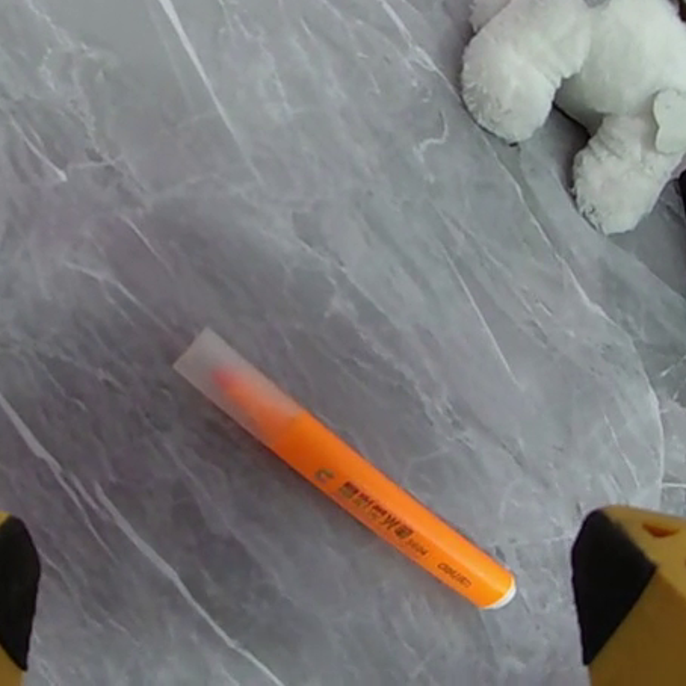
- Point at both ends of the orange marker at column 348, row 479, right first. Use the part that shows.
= column 508, row 602 and column 192, row 343
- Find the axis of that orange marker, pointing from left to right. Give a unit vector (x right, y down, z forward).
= (0.72, 0.67, 0.19)
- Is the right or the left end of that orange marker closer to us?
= Left.
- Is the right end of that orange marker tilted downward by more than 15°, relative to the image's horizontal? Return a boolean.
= True
